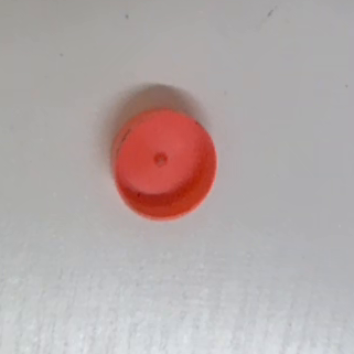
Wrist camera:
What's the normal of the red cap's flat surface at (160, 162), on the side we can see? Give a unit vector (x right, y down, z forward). x=0.25, y=0.27, z=-0.93
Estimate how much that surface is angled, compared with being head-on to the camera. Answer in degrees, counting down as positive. 15
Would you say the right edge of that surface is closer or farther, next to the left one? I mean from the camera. Farther
